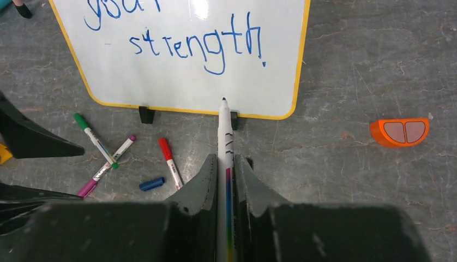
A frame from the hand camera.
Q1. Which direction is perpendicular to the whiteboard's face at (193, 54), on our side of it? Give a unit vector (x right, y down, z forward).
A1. x=-0.22, y=0.59, z=-0.78

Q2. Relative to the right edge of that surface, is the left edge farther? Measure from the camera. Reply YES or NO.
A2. YES

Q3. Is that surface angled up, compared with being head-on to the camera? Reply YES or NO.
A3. NO

